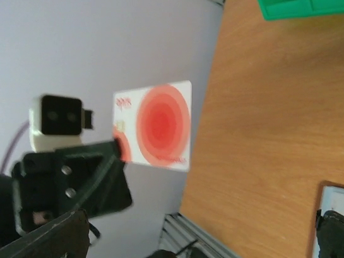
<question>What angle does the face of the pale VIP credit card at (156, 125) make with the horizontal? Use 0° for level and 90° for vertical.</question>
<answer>26 deg</answer>
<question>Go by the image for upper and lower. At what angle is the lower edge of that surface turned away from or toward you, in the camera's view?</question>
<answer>Toward by 4 deg</answer>
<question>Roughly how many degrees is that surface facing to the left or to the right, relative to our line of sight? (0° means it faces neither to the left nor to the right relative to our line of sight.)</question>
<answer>Left by 51 deg</answer>
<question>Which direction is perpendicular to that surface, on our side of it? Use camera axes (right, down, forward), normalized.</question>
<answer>x=-0.73, y=-0.03, z=-0.68</answer>
